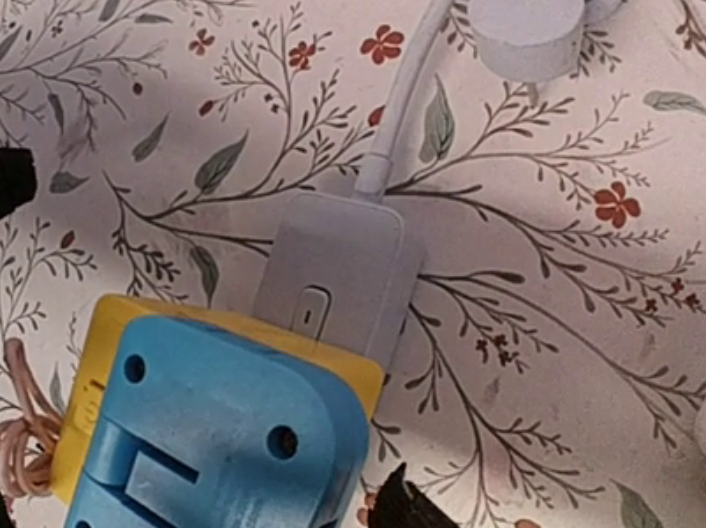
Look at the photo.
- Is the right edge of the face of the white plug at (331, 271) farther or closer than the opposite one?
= closer
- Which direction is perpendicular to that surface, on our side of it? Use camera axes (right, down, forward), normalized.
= (-0.40, -0.18, -0.90)
